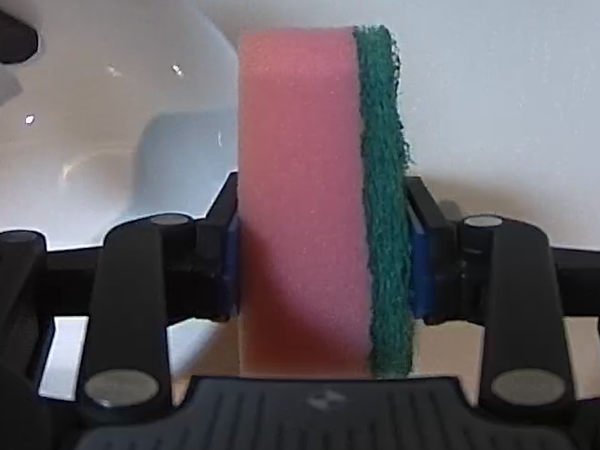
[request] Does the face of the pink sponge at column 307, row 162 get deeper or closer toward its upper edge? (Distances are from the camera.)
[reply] deeper
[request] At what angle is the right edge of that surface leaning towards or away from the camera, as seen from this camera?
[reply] towards the camera by 1°
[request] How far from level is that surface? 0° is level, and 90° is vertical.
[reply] 14°
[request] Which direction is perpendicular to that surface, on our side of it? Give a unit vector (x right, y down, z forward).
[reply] x=-0.02, y=-0.12, z=-0.99
